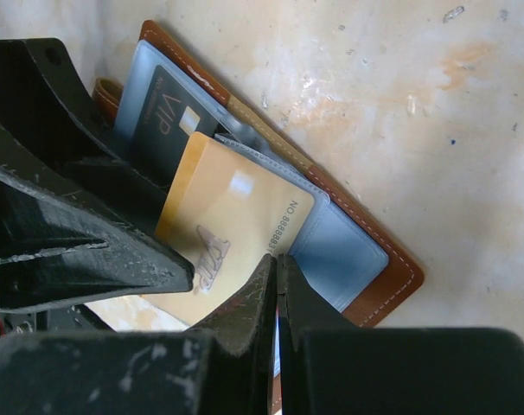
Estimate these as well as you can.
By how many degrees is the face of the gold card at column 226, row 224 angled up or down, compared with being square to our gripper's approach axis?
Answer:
Up by 30 degrees
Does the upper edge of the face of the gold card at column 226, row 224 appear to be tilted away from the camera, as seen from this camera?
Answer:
No
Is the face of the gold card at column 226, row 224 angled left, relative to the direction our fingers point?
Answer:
Yes
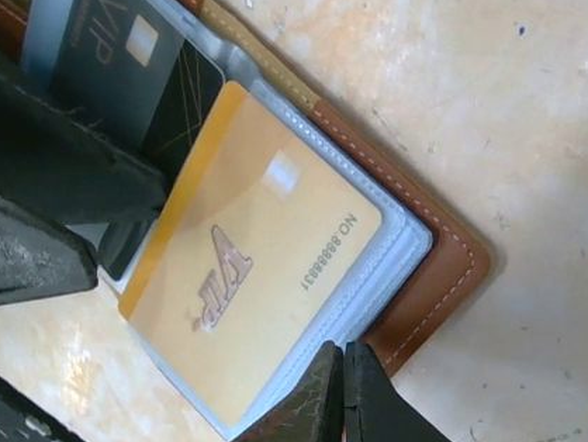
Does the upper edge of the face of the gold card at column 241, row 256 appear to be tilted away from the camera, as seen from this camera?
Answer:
No
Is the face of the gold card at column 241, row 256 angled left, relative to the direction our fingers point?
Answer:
Yes
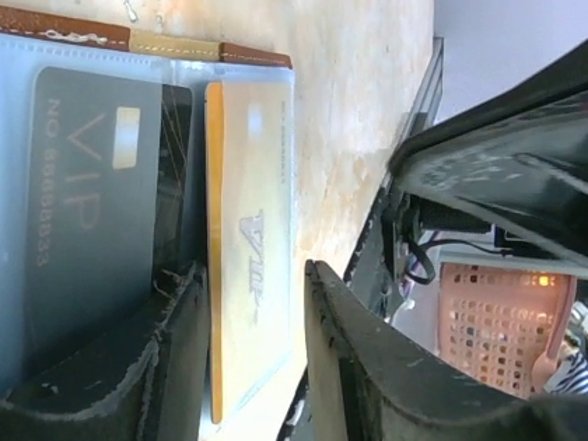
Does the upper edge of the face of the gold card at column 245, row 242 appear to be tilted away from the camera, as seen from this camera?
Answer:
No
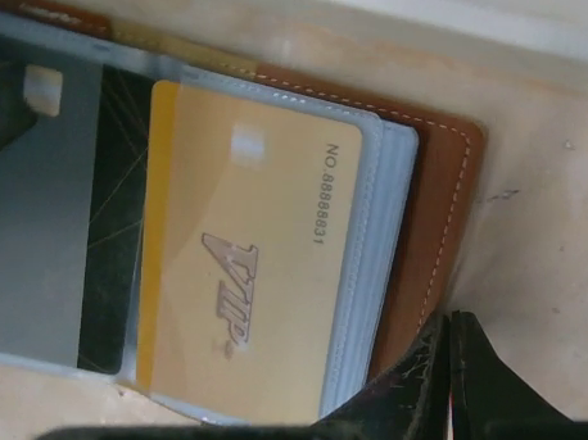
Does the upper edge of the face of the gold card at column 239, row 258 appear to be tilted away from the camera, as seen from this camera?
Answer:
No
